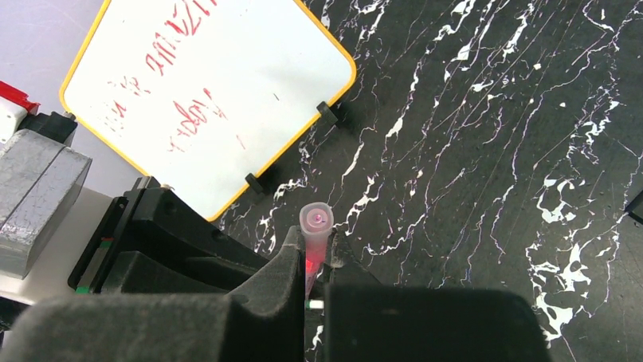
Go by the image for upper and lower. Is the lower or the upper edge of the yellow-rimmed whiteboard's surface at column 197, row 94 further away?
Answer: Lower
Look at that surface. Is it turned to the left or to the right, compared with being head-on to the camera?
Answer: Left
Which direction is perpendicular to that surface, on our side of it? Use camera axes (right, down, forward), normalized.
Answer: (-0.17, 0.45, -0.88)
